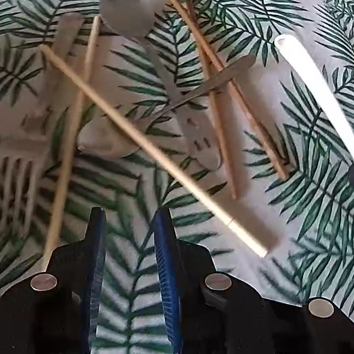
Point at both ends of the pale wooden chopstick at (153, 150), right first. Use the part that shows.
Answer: (265, 255) and (40, 46)
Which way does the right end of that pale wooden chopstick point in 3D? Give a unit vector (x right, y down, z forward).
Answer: x=0.73, y=0.68, z=-0.12
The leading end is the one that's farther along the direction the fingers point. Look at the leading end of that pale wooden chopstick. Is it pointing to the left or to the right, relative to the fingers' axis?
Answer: Left.
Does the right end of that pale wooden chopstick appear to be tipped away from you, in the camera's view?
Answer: No.
